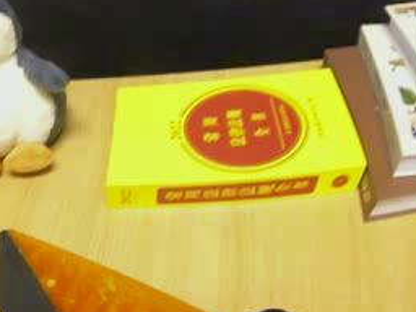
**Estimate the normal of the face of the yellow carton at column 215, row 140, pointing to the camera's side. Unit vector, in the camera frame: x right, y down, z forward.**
[0.03, -0.70, -0.72]

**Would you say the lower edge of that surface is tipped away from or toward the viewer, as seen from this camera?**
Toward

